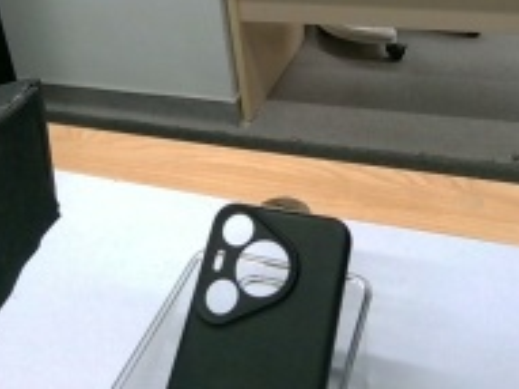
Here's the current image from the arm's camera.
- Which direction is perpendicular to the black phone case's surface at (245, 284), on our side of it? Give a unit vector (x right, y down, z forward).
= [-0.25, -0.37, -0.90]
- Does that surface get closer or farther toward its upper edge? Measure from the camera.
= farther
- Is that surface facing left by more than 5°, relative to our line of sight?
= yep
